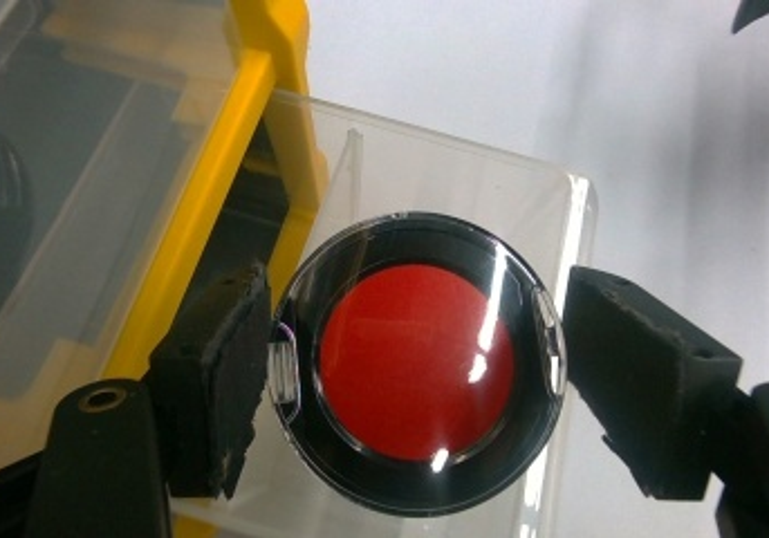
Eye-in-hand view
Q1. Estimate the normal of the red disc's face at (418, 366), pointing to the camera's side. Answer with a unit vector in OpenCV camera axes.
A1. x=0.02, y=-0.20, z=-0.98

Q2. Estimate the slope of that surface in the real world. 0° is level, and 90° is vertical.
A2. 9°

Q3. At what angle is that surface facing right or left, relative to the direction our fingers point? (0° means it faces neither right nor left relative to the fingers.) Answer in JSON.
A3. {"direction": "none", "degrees": 0}

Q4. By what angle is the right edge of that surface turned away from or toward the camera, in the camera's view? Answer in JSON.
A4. {"direction": "away", "degrees": 5}

